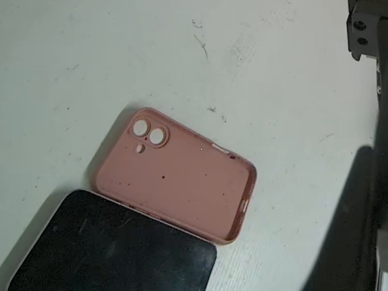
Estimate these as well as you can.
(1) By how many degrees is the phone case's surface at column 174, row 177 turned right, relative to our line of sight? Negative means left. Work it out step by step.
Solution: Normal (right, down, forward): (0.44, -0.25, -0.86)
Result: 25
